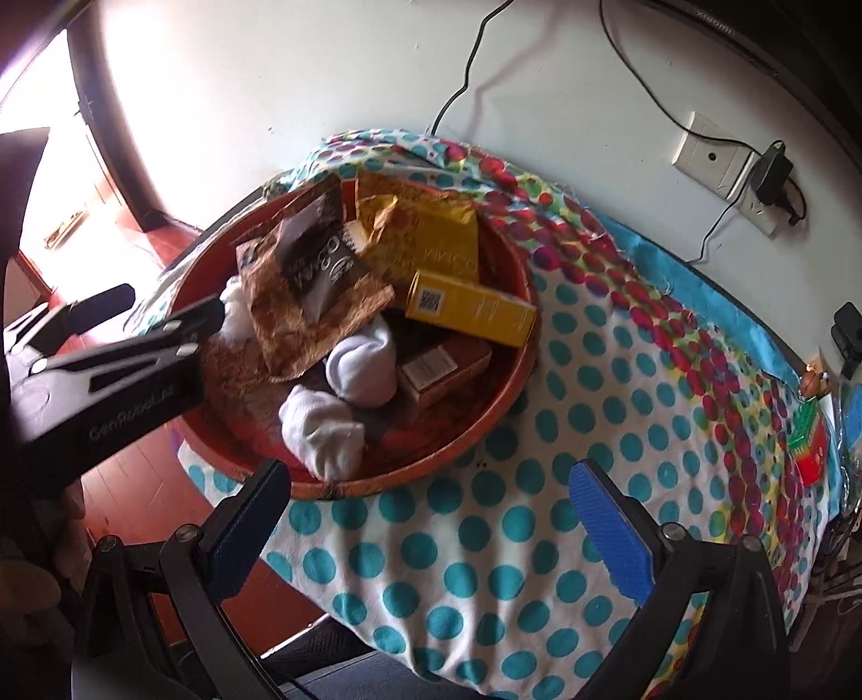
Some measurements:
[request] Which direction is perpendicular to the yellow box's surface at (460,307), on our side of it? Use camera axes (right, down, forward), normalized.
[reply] (0.07, 0.30, -0.95)
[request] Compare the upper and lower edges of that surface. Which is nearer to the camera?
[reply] The upper edge.
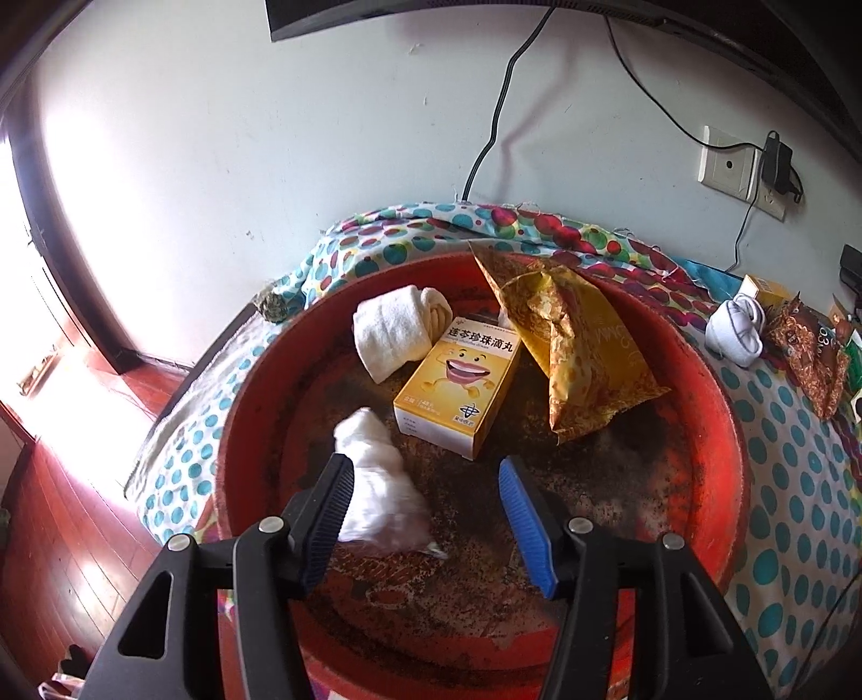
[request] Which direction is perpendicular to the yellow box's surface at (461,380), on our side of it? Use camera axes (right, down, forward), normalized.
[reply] (-0.09, -0.72, -0.69)
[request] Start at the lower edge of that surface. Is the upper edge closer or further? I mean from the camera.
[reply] Further.
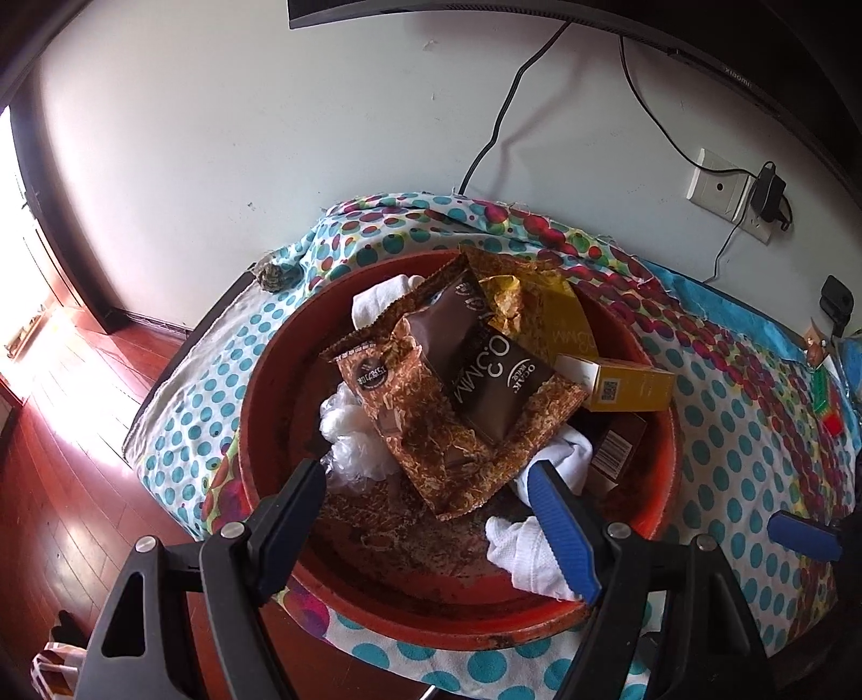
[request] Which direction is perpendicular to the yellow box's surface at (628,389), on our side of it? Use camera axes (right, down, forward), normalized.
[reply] (0.20, 0.15, -0.97)
